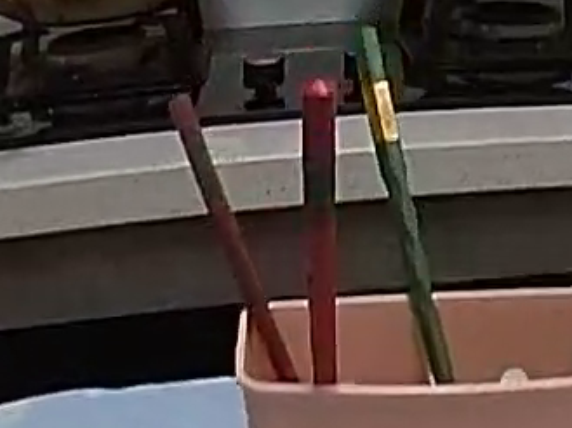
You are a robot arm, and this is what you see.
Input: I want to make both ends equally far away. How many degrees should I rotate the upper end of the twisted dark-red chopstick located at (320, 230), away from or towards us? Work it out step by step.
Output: Ends: upper (318, 77); lower (326, 384)
Axis, lower to upper (right, down, forward): x=-0.05, y=-0.77, z=-0.64
Result: turn it 42 degrees away from us
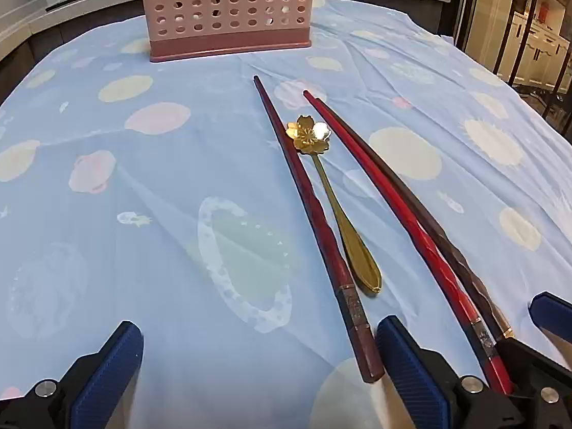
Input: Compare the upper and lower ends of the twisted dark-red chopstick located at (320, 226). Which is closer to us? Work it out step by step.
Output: Ends: lower (375, 380); upper (254, 76)
Axis, upper to lower (right, down, forward): x=0.24, y=0.73, z=-0.63
Result: lower
